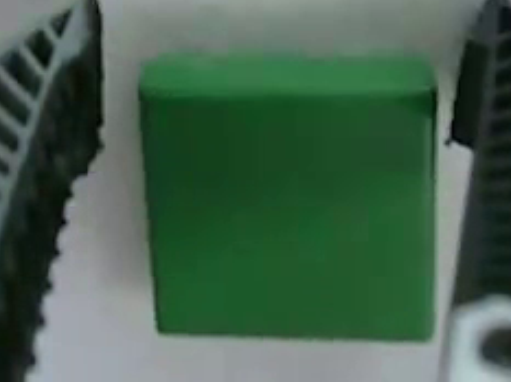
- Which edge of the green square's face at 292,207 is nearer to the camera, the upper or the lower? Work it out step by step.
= Normal (right, down, forward): [-0.02, 0.53, -0.85]
Result: upper
